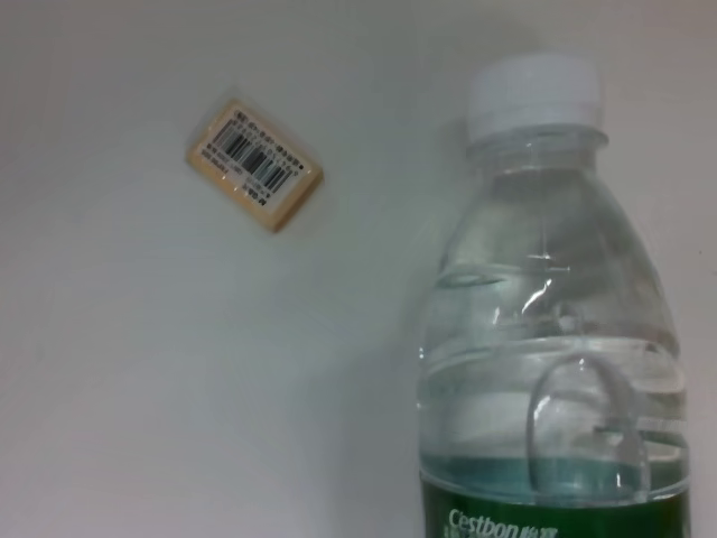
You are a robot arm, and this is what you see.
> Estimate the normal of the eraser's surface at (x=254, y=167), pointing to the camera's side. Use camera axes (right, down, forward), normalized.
(-0.01, -0.04, -1.00)
